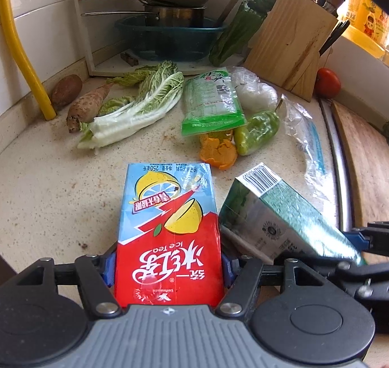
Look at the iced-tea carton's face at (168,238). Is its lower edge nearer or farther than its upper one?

nearer

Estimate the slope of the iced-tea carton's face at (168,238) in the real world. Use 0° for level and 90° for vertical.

1 degree

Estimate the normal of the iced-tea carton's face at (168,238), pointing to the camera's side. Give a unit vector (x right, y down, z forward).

x=0.10, y=-0.58, z=-0.81

